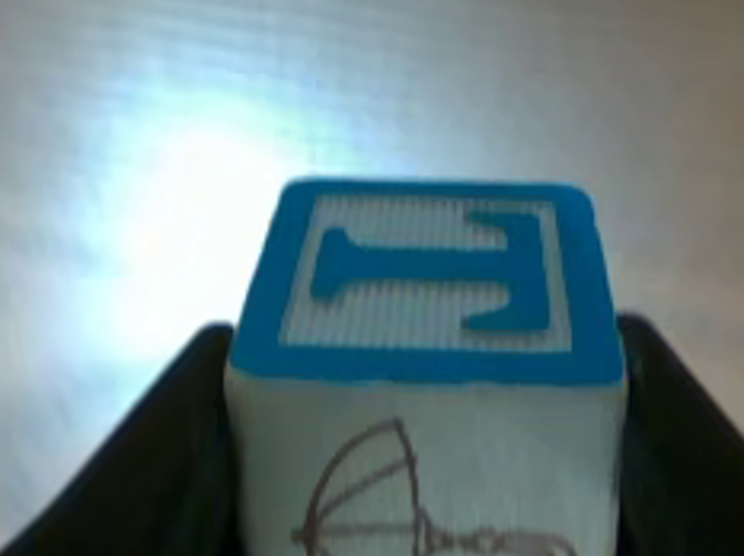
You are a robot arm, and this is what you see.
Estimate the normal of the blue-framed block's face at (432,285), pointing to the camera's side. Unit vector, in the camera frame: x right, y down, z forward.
x=-0.02, y=-0.79, z=-0.62
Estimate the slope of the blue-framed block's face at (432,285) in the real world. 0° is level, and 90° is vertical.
79 deg
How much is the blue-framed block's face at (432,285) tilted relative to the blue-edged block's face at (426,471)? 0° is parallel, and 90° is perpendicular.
81 deg
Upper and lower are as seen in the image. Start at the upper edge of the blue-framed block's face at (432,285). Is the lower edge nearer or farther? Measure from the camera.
nearer
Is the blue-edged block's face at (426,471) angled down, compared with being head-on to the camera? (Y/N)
Y
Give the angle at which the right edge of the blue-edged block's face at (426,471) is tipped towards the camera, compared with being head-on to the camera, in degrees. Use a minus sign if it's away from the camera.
0
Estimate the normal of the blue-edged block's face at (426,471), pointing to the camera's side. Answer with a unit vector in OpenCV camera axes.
x=-0.04, y=0.49, z=-0.87
